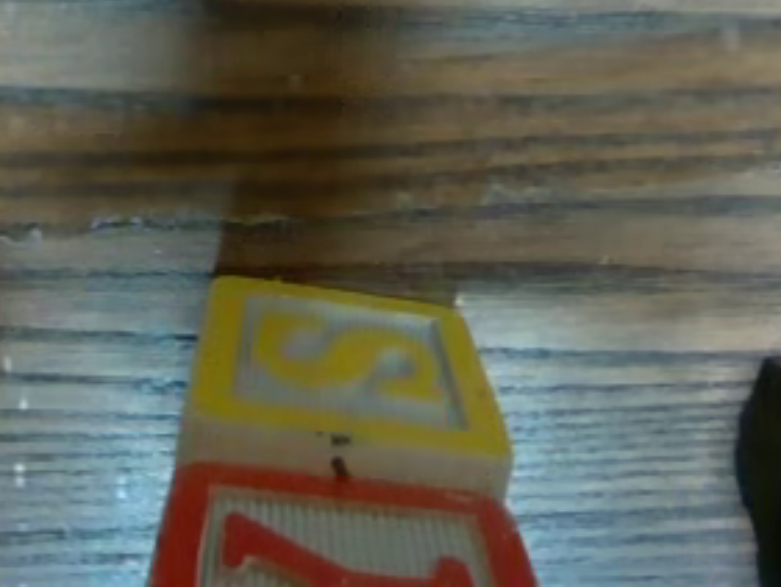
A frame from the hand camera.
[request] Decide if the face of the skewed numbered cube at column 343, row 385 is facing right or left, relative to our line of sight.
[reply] Right
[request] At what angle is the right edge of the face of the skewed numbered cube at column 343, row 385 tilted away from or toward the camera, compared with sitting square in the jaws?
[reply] 8° away
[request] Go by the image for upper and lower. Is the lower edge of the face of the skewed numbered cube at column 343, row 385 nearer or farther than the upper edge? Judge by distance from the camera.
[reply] Nearer
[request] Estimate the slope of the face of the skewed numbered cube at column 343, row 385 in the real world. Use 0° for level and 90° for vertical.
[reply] 88°
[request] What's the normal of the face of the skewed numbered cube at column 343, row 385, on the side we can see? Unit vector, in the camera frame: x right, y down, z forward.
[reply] x=0.18, y=-0.88, z=-0.43
